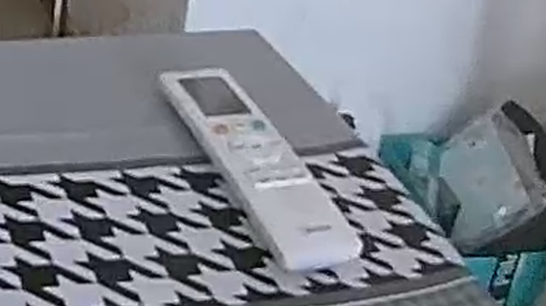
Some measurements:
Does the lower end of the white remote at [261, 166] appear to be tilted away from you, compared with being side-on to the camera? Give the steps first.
Ends: lower [338, 275]; upper [177, 60]
Axis, upper to lower (right, down, forward): [0.45, 0.52, -0.73]
Result: no
